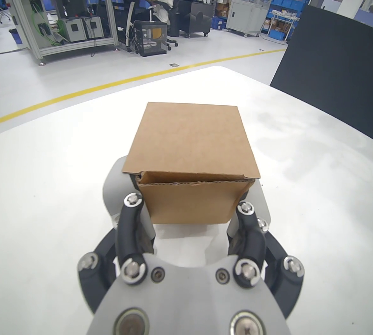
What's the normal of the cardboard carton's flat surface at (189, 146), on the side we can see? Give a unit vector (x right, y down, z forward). [0.03, -0.60, -0.80]
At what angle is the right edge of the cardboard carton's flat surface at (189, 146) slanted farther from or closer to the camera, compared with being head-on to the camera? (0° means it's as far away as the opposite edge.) farther by 3°
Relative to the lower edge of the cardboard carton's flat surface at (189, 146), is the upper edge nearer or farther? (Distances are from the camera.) farther
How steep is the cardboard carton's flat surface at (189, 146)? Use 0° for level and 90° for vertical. 4°
